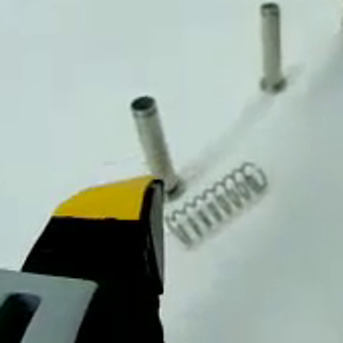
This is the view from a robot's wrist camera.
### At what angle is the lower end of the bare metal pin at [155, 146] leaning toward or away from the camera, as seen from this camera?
46° away from the camera.

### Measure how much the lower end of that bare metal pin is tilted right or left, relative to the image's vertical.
20° right.

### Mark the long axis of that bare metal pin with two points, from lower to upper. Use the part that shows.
[174, 194] and [138, 97]

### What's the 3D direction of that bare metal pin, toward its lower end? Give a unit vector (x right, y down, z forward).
x=0.22, y=0.62, z=0.75

